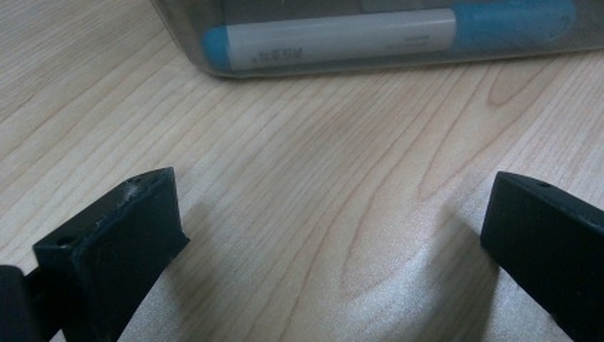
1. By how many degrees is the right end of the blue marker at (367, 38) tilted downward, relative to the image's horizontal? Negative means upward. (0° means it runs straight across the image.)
-4
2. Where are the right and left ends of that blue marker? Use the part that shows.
(574, 22) and (203, 50)
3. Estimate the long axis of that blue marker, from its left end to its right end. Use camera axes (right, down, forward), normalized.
(0.99, -0.09, 0.04)
